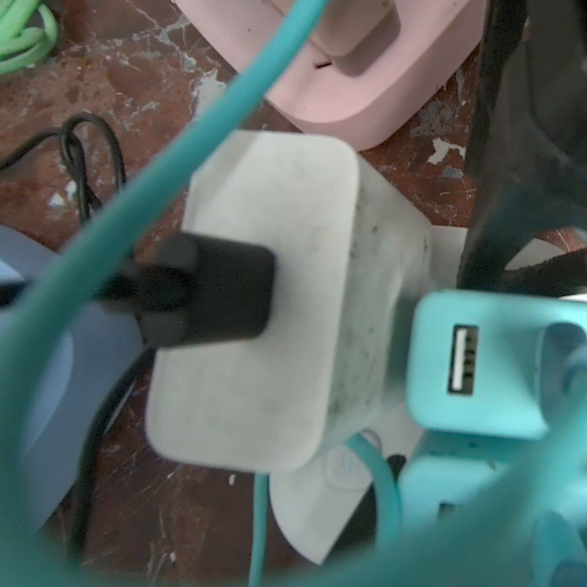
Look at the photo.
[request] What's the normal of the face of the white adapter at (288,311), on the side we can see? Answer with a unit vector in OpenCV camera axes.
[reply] [-0.50, -0.05, -0.87]
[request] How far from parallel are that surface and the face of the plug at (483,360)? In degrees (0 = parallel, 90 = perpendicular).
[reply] 3°.
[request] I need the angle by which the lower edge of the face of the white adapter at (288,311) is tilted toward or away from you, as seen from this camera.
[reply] Toward me by 1°.
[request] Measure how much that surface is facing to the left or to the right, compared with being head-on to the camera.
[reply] To the left by 30°.
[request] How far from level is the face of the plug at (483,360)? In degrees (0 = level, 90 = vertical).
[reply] 4°.
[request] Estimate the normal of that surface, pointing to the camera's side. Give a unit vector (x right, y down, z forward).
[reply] [-0.50, -0.10, -0.86]
